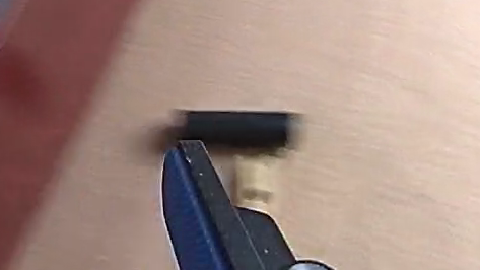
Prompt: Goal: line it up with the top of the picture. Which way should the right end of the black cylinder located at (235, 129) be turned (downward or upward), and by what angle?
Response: turn it 4° upward

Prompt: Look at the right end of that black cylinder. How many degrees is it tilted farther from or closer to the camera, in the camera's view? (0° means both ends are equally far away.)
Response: 2° farther from the camera

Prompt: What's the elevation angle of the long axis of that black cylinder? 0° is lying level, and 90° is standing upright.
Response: 2°

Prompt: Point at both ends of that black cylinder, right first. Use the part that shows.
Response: (294, 133) and (176, 124)

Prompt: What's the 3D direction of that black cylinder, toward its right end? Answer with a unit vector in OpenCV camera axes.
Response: [1.00, 0.08, 0.03]

